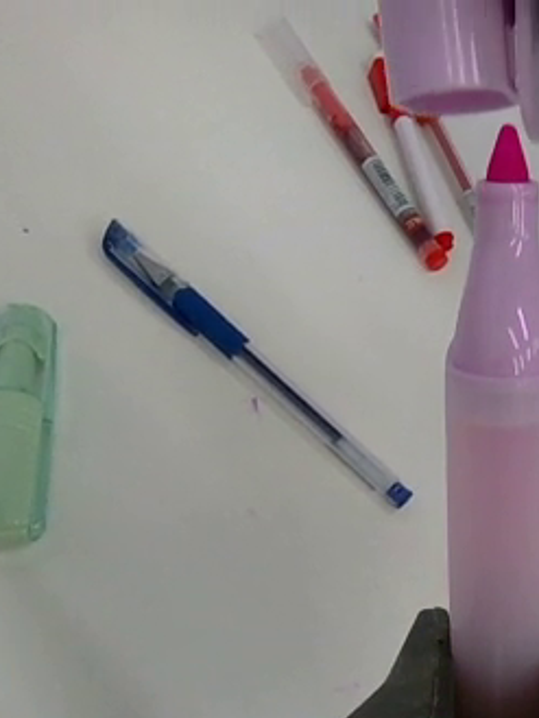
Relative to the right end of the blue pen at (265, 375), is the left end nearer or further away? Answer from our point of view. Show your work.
Ends: left (103, 231); right (407, 502)
Axis, right to left (right, down, forward): (-0.72, -0.66, 0.22)
Result: Further away
